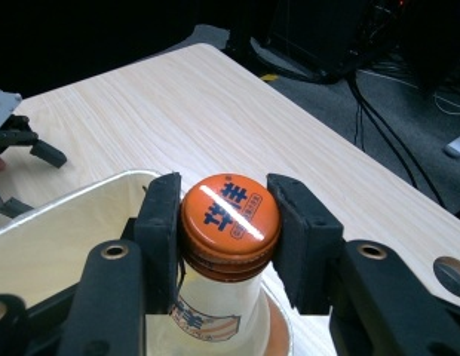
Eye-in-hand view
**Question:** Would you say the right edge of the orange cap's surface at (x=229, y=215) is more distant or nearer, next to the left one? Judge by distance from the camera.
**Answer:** more distant

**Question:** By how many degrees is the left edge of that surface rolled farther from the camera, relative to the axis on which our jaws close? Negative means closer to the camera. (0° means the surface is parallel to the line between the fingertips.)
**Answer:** -3

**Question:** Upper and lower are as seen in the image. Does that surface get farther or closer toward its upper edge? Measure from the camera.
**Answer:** farther

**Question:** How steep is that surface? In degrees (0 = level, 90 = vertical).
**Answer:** 2 degrees

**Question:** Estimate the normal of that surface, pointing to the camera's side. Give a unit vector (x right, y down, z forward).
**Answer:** [0.14, -0.66, -0.74]

